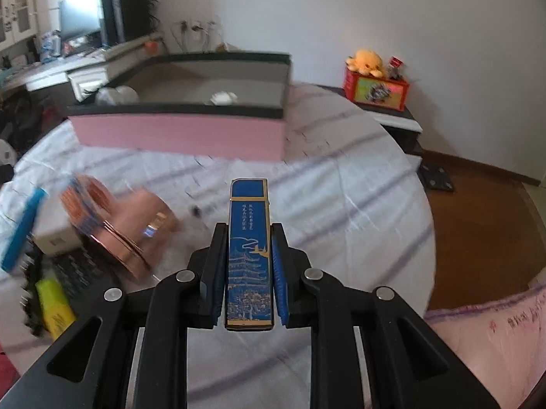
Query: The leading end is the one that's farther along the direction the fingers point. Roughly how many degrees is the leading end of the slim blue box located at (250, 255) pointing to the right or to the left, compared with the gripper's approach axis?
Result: 1 deg to the right
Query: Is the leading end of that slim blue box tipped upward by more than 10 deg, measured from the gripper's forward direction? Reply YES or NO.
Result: YES
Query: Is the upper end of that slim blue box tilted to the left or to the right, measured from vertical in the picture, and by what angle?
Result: 0 deg
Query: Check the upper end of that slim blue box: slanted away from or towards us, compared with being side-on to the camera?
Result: Away from us
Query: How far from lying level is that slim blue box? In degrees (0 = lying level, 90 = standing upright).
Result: 1 deg
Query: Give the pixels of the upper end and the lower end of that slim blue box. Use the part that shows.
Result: (250, 178) and (249, 331)
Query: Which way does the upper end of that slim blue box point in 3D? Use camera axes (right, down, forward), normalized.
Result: (-0.07, -0.76, 0.65)
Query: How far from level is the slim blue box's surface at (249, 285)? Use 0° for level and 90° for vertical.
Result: 4 deg
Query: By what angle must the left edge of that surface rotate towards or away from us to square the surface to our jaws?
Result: Turn it 3 deg towards us
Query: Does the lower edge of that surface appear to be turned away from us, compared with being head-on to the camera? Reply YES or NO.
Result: NO
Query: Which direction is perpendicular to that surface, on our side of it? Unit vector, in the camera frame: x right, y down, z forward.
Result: (0.03, -0.62, -0.78)
